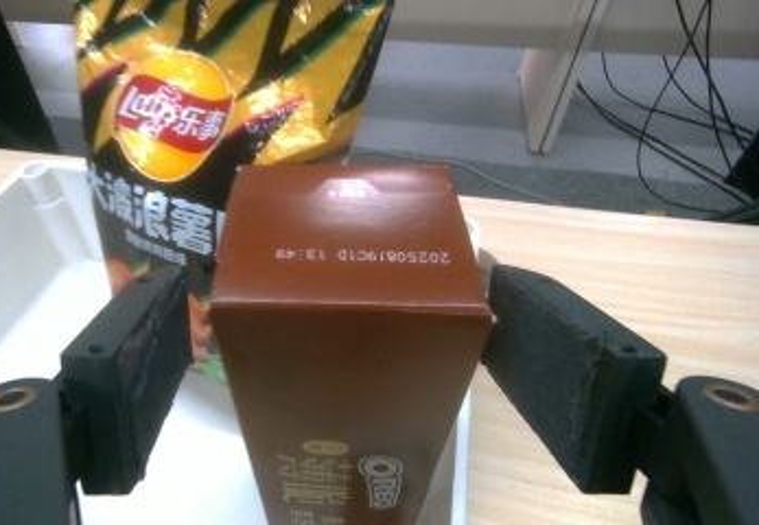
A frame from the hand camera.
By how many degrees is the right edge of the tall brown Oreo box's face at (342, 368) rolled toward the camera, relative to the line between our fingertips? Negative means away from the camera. 4
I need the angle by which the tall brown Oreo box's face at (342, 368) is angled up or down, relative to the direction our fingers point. 22° down
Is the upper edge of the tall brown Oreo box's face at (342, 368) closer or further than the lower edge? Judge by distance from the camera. closer
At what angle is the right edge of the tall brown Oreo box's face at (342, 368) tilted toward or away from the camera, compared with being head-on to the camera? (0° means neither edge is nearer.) 0°
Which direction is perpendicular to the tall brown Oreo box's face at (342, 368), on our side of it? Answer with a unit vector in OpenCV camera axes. (0.07, 0.64, -0.76)
